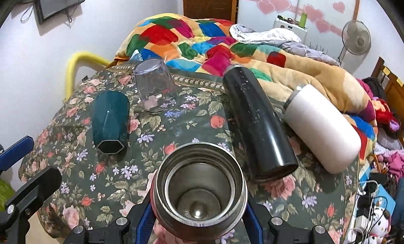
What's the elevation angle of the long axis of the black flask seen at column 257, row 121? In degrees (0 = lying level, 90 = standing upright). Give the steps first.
Ends: upper column 230, row 65; lower column 276, row 179
Axis, lower to upper (right, down, forward): (-0.11, -0.76, 0.64)
Up: (-0.02, -0.66, -0.75)
Result: 1°

